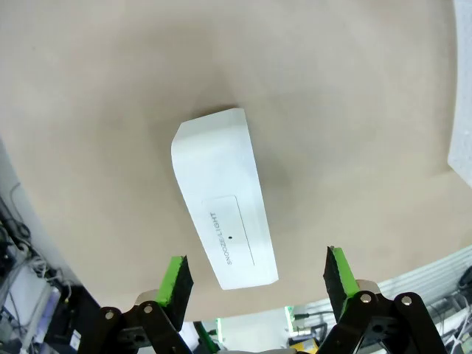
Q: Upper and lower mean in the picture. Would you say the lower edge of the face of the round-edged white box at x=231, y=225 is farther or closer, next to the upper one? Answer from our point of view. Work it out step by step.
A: Normal (right, down, forward): (0.05, 0.49, -0.87)
Result: farther
